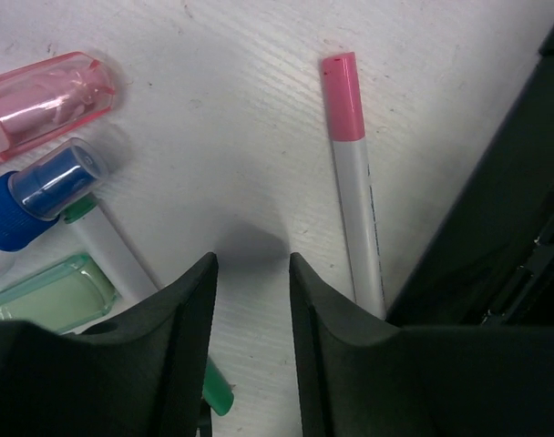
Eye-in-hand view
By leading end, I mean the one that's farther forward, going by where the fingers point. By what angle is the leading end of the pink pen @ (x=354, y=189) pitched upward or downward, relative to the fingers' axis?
up by 66 deg
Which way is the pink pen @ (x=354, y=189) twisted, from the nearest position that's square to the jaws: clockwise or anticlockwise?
anticlockwise
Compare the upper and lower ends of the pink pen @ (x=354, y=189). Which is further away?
lower
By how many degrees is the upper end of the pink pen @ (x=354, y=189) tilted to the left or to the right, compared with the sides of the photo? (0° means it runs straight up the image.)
left by 8 deg
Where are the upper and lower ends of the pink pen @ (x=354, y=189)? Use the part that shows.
(x=336, y=55) and (x=371, y=318)
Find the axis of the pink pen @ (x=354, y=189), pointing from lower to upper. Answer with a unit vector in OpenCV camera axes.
[-0.21, -0.89, -0.40]
